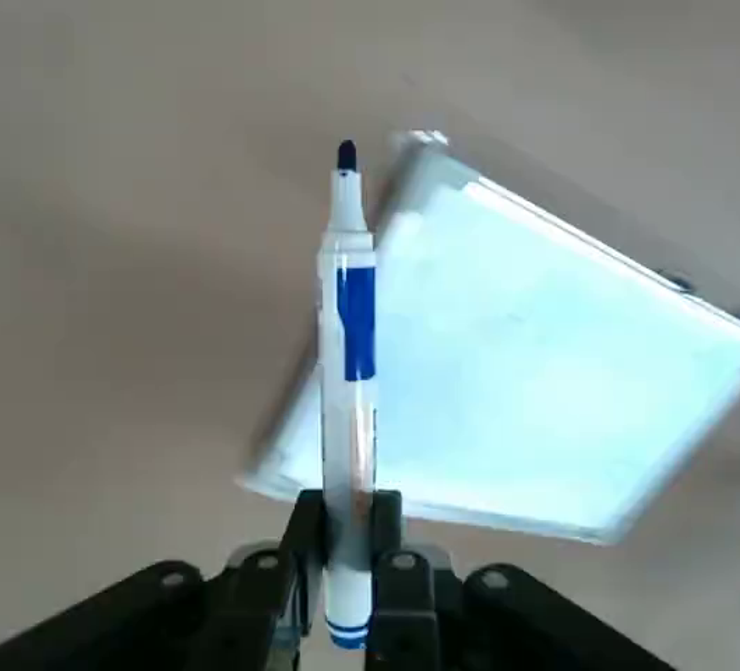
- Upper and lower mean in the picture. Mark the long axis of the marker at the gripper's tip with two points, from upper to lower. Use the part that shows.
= (345, 140) and (349, 648)
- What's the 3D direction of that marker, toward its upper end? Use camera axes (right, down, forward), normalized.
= x=0.00, y=-0.99, z=-0.17
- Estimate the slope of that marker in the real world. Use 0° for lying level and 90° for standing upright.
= 20°
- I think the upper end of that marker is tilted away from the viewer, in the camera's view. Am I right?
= no
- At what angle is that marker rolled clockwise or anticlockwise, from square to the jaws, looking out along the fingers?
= 1° clockwise
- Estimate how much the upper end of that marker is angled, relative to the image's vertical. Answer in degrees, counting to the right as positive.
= 0
